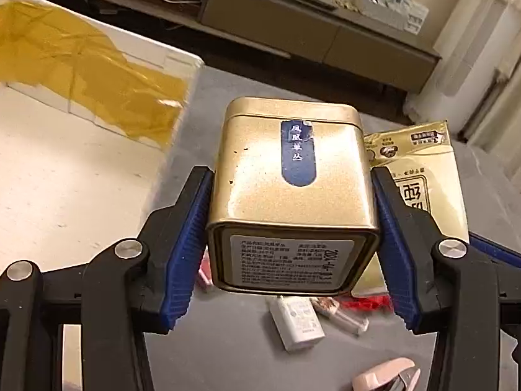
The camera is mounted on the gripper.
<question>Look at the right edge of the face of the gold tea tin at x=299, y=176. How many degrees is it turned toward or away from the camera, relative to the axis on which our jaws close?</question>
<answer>4° away from the camera</answer>
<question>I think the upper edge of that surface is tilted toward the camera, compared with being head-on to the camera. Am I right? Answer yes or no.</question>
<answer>No</answer>
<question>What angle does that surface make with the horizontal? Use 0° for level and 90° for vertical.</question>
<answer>24°</answer>
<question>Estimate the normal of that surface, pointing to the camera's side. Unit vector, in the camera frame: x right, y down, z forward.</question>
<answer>x=0.02, y=-0.55, z=-0.83</answer>
